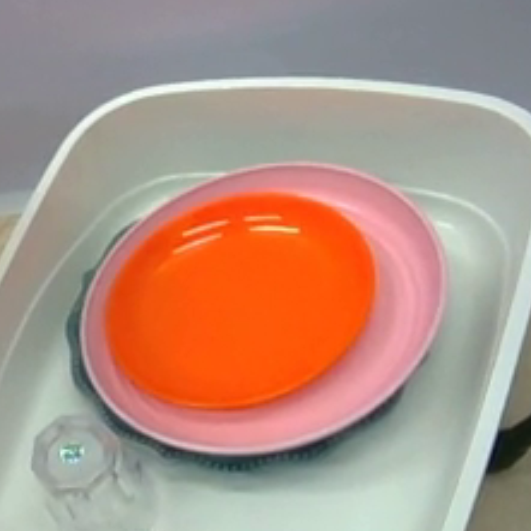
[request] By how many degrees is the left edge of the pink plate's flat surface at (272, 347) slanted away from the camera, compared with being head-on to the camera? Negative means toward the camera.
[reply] 11
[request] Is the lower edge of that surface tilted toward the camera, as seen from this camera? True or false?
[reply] true
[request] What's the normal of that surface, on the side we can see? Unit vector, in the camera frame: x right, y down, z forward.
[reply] [-0.18, -0.57, -0.80]
